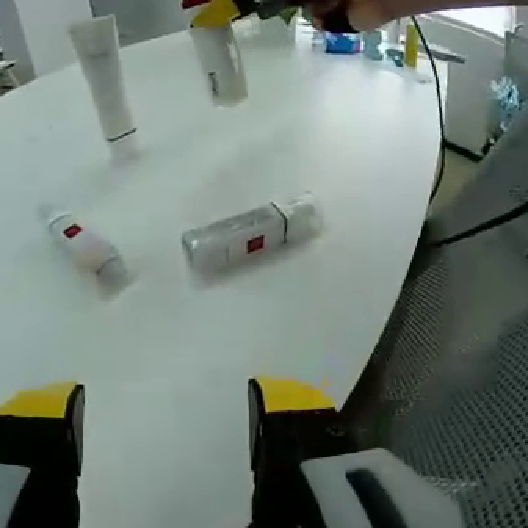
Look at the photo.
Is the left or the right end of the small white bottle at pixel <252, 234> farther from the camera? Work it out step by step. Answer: Ends: left <186, 256>; right <317, 211>
Axis, right to left (right, down, forward): x=-0.87, y=0.32, z=-0.36
Result: right
